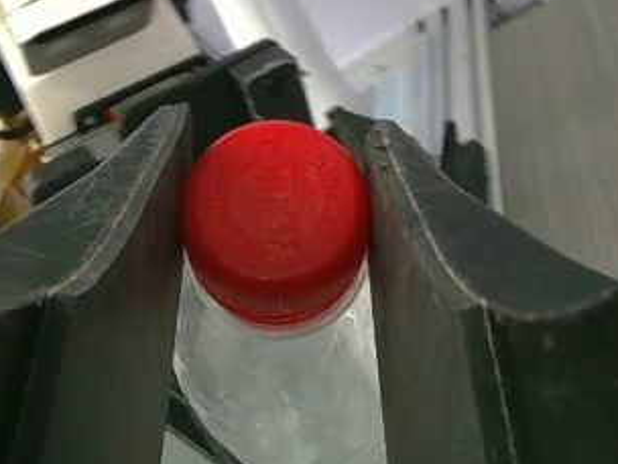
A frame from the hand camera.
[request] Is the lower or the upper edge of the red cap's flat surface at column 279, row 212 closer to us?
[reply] Lower
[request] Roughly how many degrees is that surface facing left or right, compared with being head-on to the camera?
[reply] 2 degrees right
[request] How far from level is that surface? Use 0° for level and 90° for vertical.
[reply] 50 degrees
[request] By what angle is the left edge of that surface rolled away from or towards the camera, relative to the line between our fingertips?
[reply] 2 degrees towards
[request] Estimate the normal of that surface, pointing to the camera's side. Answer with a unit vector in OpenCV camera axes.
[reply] (0.07, -0.33, -0.94)
